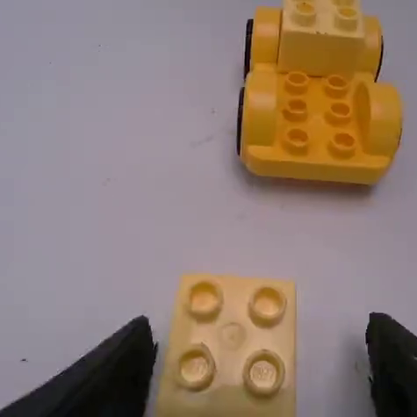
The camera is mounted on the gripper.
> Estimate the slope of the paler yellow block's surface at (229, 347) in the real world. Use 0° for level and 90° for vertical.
3°
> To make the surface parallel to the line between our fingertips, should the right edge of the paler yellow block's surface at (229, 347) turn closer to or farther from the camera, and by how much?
Turn it 3° closer to the camera
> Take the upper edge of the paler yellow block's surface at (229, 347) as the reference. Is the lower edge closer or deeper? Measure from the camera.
Closer
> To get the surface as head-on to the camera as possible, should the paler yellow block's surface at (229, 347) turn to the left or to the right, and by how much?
Turn it 2° to the right
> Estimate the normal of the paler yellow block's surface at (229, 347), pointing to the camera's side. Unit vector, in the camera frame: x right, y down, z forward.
(-0.09, -0.51, -0.86)
